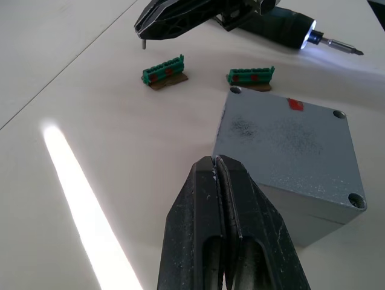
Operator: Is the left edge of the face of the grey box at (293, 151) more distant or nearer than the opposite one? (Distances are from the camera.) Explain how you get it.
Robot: Normal (right, down, forward): x=0.07, y=-0.65, z=-0.76
Result: Nearer
